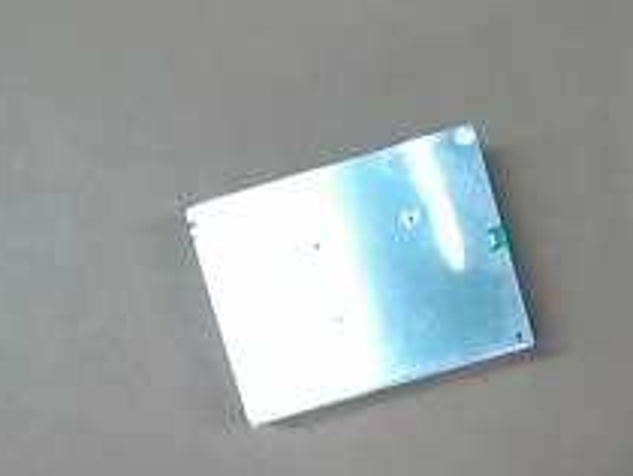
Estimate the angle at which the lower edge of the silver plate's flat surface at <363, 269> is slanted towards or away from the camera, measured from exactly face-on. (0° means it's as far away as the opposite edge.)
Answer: Towards the camera by 4°.
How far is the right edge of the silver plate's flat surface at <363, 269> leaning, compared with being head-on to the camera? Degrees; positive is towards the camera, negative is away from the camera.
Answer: 5
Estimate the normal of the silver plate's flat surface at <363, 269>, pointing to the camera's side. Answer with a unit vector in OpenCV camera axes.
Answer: [-0.12, -0.10, -0.99]
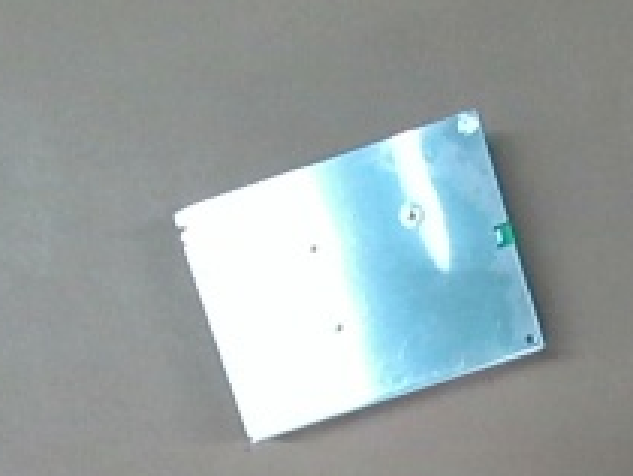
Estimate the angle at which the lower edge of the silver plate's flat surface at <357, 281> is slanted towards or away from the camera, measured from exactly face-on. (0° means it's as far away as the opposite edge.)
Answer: Towards the camera by 3°.
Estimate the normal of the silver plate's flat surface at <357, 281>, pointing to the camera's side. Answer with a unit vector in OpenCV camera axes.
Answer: [-0.10, -0.08, -0.99]
